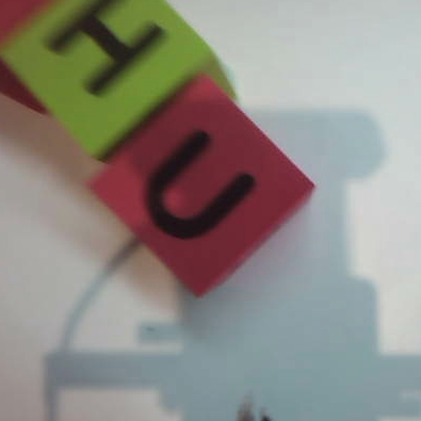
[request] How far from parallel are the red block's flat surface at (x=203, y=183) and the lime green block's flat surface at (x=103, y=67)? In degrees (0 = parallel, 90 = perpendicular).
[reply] 1 degree
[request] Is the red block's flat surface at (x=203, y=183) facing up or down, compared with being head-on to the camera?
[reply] up
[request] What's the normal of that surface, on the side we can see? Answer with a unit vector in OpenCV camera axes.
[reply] [-0.23, -0.17, -0.96]
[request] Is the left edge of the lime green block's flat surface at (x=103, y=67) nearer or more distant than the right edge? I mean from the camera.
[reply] more distant
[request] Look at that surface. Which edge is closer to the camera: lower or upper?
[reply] lower
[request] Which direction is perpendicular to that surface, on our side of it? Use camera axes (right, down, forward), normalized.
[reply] [-0.22, -0.16, -0.96]
